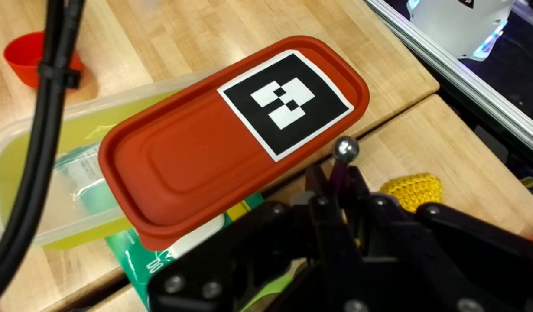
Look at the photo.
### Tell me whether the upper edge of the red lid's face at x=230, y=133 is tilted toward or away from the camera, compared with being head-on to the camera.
away

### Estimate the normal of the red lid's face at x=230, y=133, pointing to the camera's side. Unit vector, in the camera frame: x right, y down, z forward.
x=0.01, y=-0.47, z=-0.88

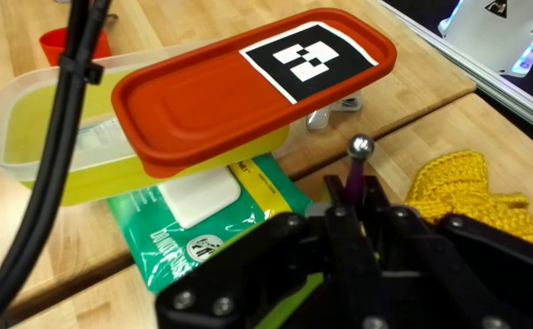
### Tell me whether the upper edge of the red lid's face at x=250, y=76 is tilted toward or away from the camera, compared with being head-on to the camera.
away

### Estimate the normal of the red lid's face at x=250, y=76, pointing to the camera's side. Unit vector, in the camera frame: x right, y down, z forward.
x=-0.06, y=-0.63, z=-0.78

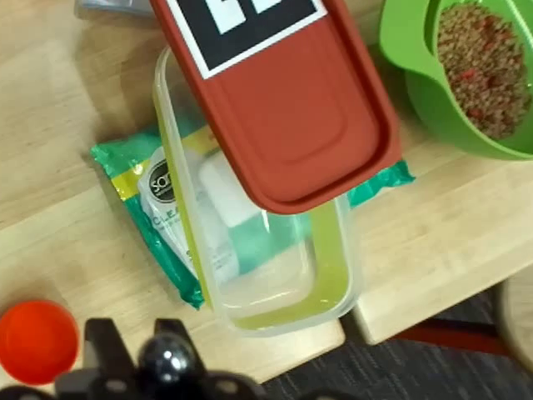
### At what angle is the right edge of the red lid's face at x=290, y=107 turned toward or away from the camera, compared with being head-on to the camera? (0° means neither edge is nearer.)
away by 21 degrees

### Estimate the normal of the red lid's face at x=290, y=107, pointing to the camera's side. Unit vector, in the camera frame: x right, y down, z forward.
x=0.34, y=-0.01, z=-0.94

